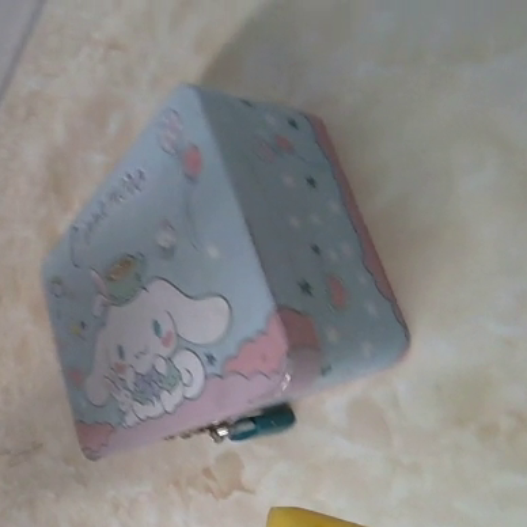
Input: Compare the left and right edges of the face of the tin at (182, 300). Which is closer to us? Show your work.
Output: Normal (right, down, forward): (-0.69, 0.02, -0.73)
Result: Right
